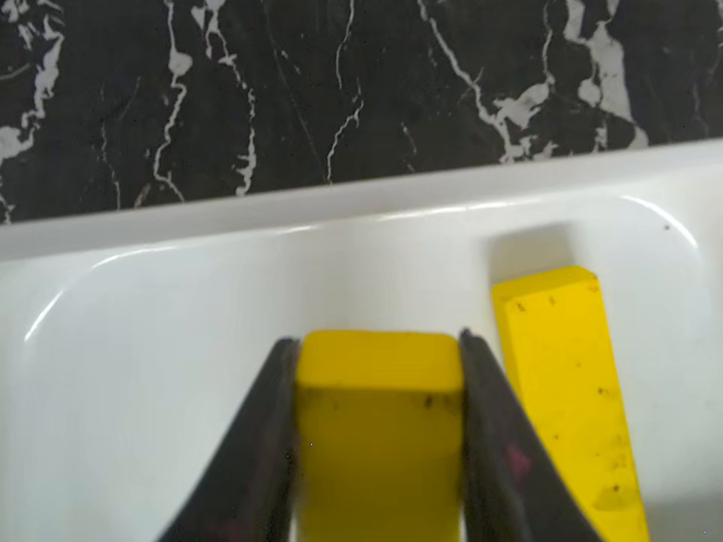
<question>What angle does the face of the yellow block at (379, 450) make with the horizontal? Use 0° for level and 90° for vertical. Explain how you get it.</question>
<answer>Normal (right, down, forward): x=-0.06, y=0.44, z=-0.89
Up: x=0.03, y=0.25, z=-0.97
Result: 13°</answer>
